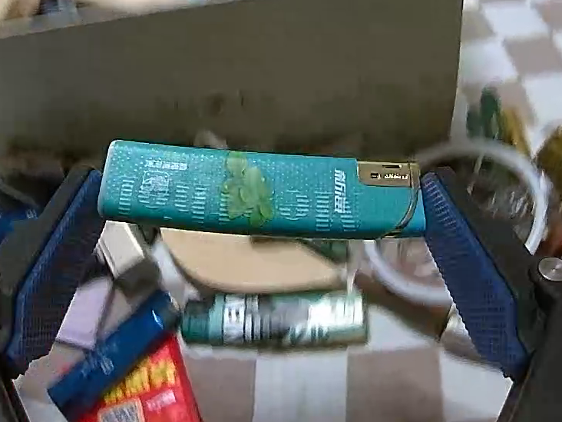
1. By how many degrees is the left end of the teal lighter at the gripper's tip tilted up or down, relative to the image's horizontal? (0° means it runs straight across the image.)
Up by 3 degrees
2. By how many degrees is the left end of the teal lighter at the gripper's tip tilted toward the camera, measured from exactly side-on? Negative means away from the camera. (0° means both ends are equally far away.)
4
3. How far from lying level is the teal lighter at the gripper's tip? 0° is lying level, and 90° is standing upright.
15 degrees
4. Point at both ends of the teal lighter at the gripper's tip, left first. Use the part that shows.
(x=91, y=184) and (x=425, y=199)
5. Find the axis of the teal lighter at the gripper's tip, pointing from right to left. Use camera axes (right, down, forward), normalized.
(-0.99, -0.03, -0.12)
